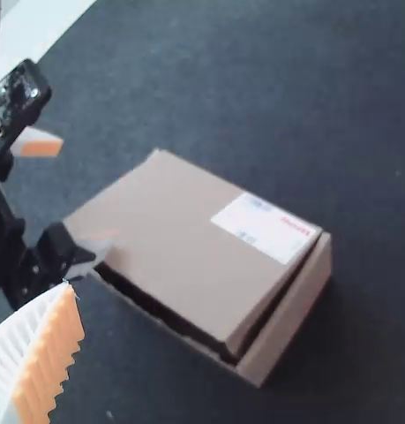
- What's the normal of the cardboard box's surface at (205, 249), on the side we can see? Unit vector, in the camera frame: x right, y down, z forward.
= [-0.11, -0.65, -0.75]
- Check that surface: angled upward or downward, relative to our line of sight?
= Up
